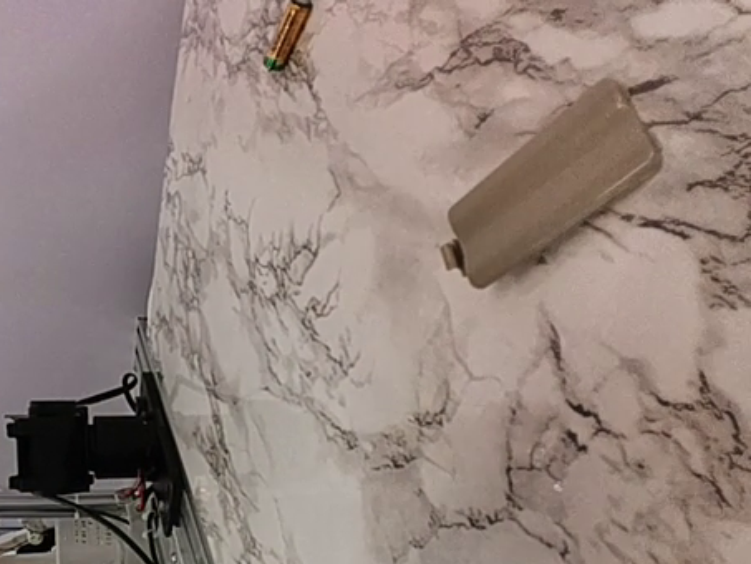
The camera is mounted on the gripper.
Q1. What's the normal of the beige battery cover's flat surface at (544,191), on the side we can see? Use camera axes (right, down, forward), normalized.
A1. x=-0.76, y=-0.11, z=-0.64

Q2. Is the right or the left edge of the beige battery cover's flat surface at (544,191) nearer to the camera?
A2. right

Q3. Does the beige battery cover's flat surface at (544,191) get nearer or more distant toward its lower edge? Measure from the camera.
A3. nearer

